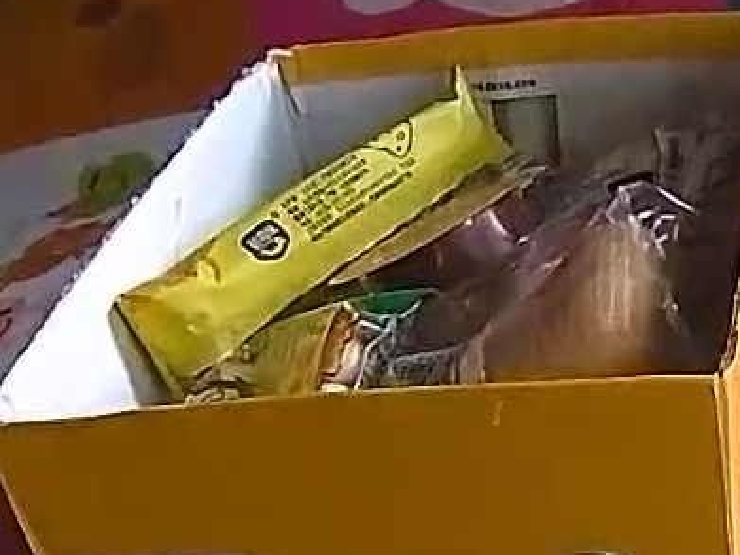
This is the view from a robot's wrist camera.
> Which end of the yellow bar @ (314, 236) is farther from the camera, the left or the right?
the right end
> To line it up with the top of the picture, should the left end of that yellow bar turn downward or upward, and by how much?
turn it upward by 33 degrees
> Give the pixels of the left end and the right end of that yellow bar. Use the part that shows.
(135, 359) and (501, 122)
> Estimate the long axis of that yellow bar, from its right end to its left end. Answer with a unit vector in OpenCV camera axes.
x=-0.70, y=0.46, z=-0.55
